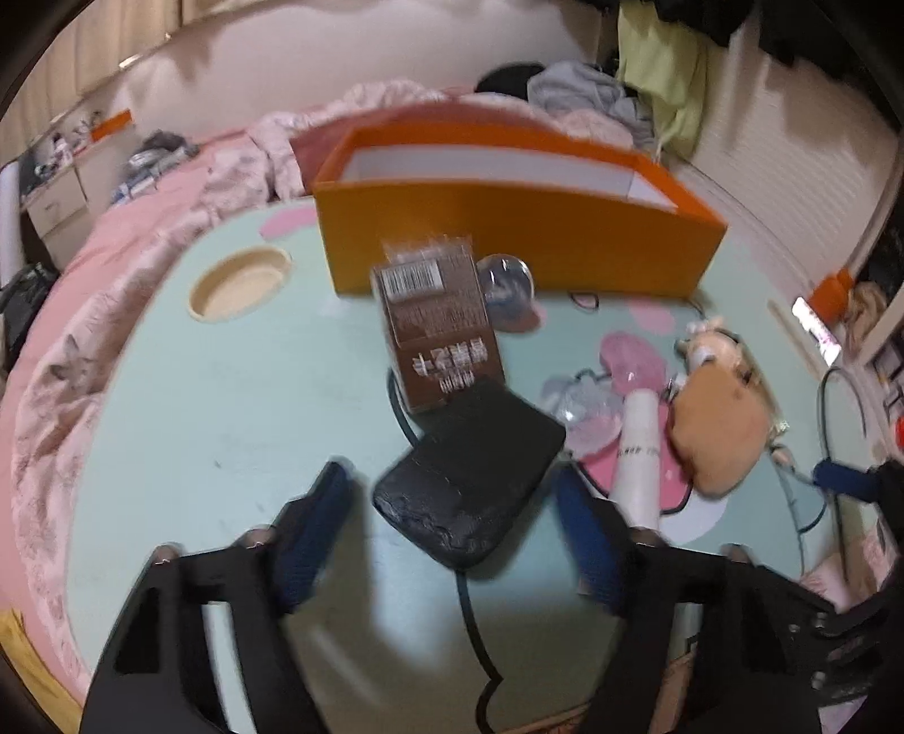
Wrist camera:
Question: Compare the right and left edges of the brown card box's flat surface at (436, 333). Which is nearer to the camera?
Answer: The left edge.

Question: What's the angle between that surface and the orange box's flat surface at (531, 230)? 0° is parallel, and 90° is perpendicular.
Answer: 54°.

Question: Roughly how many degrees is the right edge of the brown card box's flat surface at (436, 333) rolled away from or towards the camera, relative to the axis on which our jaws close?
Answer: Away from the camera by 13°.

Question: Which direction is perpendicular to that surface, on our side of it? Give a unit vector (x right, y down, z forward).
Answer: [0.24, -0.01, -0.97]

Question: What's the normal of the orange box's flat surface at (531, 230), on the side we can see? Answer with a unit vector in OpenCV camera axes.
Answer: [0.08, 0.80, -0.59]

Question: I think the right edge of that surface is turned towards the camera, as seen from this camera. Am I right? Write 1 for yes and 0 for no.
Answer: 0

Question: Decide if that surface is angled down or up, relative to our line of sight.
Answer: Down.

